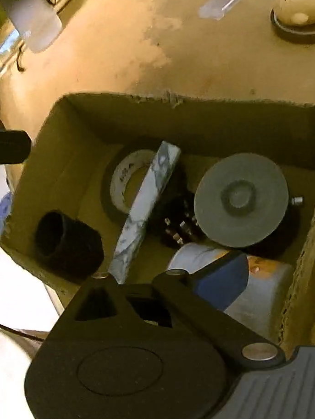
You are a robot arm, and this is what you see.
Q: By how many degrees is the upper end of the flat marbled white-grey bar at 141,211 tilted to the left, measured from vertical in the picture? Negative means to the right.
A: -23
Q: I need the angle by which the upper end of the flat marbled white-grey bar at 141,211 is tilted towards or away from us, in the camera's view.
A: 13 degrees towards
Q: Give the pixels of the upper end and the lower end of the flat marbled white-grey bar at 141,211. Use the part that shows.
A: 173,144 and 114,281
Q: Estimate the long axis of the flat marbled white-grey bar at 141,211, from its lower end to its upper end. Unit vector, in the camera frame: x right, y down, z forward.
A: [0.44, -0.88, -0.19]
